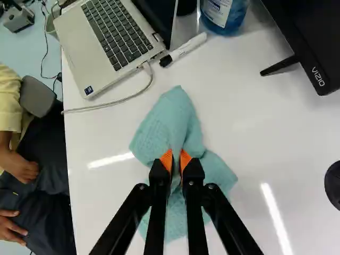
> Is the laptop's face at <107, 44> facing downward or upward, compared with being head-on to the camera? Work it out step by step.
Normal (right, down, forward): [-0.16, -0.24, -0.96]
Result: up
